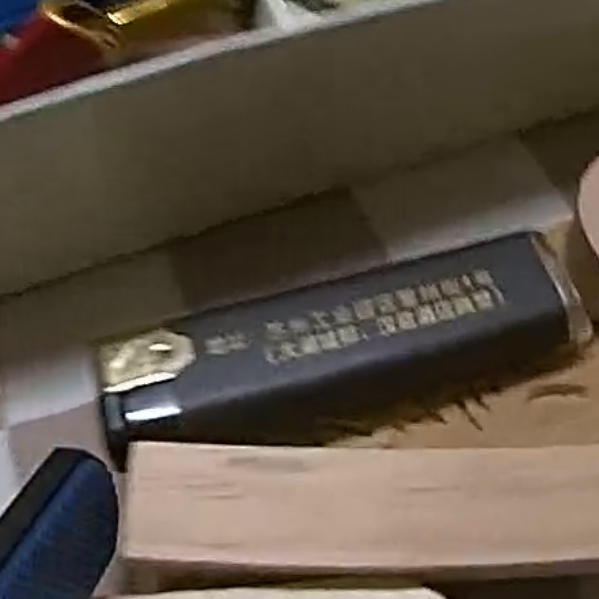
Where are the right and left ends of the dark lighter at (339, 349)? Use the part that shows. (580, 289) and (98, 402)
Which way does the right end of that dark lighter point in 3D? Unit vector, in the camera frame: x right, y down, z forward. (0.97, -0.22, 0.05)
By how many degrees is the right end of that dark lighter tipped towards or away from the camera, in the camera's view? away by 5°
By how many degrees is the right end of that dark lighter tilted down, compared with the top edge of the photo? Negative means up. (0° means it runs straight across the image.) -13
